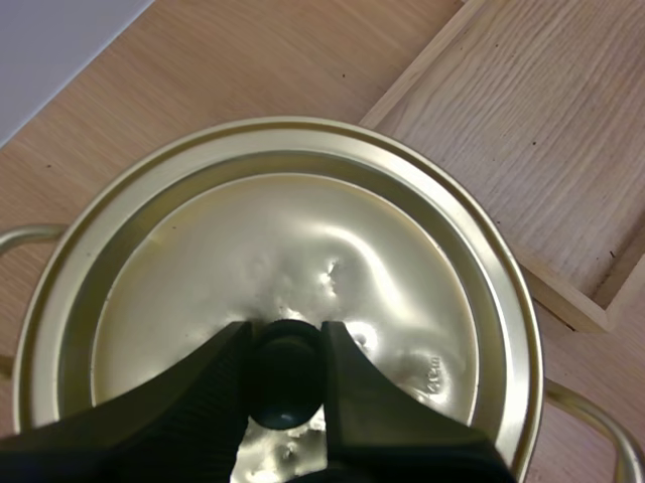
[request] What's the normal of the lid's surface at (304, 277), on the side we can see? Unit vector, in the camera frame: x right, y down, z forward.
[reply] (0.01, -0.08, -1.00)
